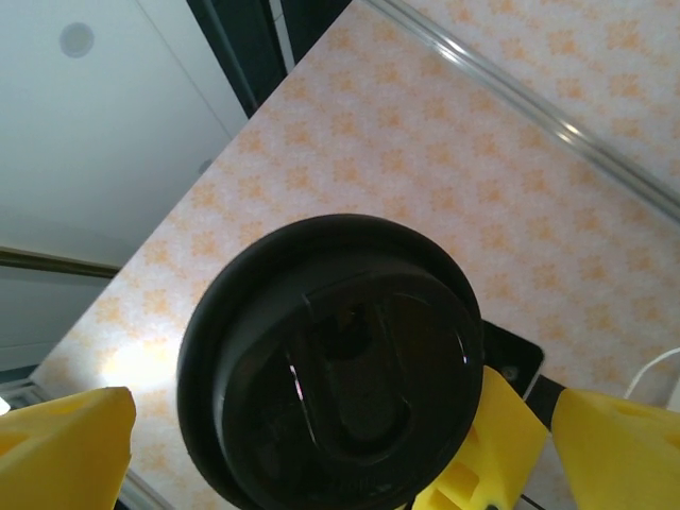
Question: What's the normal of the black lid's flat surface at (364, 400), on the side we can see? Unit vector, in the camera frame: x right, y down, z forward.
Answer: [0.30, 0.15, -0.94]

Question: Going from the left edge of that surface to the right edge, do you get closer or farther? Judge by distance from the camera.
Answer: farther

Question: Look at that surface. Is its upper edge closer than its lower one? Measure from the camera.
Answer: yes

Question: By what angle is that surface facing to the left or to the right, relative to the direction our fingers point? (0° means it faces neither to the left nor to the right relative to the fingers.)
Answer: 19° right

